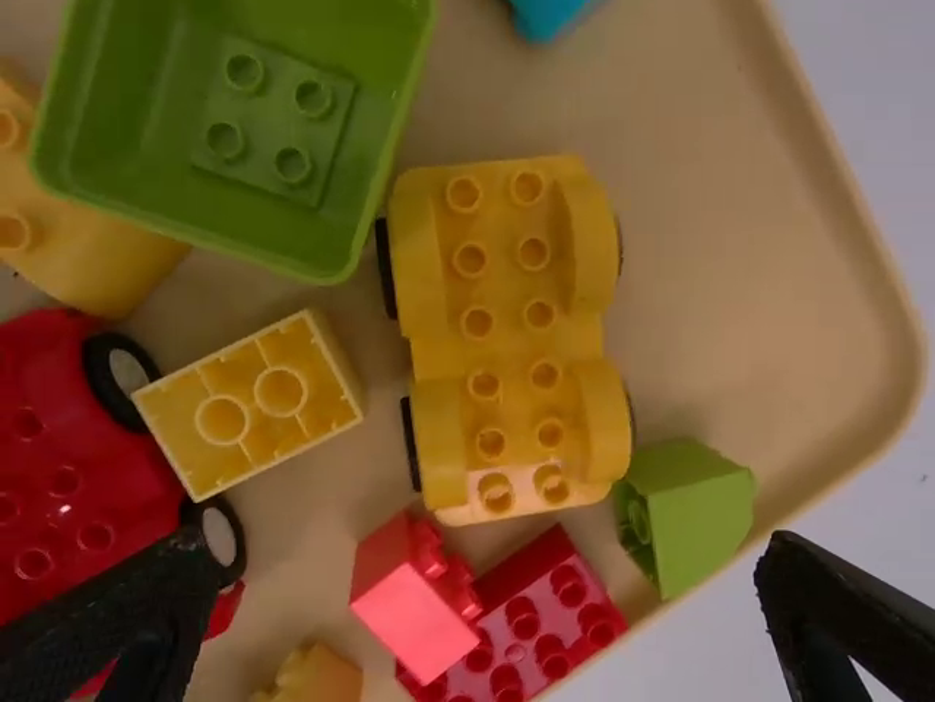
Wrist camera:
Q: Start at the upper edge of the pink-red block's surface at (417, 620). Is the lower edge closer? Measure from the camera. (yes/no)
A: no
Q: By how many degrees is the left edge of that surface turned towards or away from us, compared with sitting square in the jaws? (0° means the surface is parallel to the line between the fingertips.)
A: towards by 9 degrees
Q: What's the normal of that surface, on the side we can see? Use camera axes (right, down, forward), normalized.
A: x=0.14, y=0.11, z=-0.98
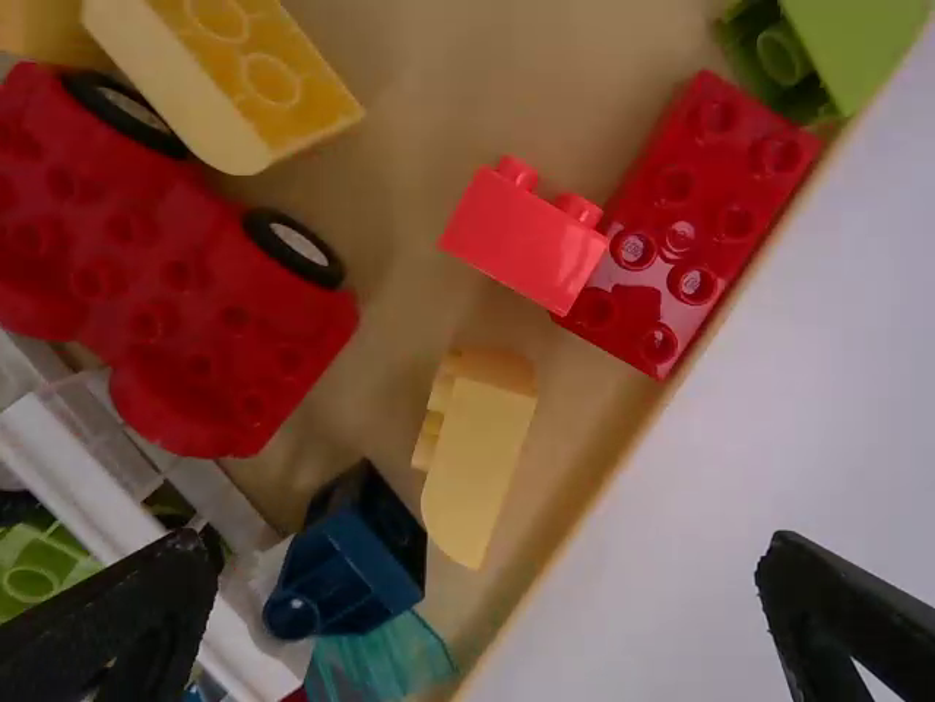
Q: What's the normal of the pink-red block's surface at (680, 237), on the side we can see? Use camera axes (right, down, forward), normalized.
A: x=-0.05, y=0.27, z=-0.96
